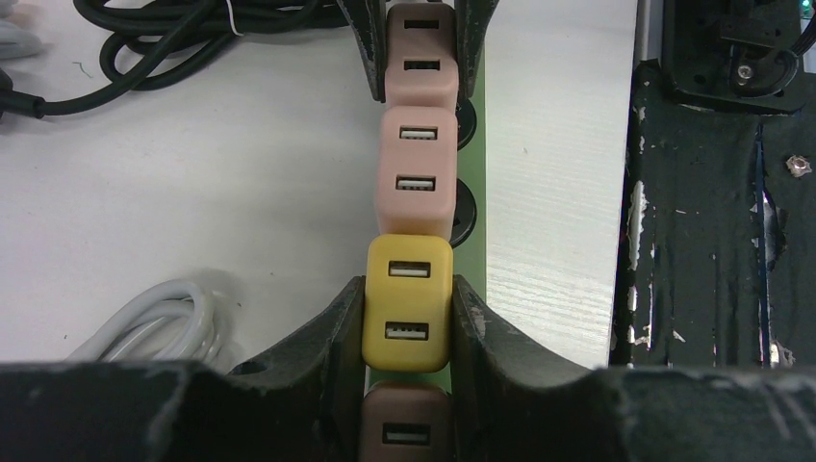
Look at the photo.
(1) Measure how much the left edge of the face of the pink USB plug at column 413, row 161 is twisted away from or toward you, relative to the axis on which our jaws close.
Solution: Away by 1 deg
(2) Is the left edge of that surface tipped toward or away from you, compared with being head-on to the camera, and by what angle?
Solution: Away by 1 deg
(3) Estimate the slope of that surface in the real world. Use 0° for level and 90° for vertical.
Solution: 1 deg
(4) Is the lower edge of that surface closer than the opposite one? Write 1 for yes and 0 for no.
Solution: 1
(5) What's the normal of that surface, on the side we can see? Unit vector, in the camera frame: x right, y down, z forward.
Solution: x=-0.03, y=-0.30, z=-0.95
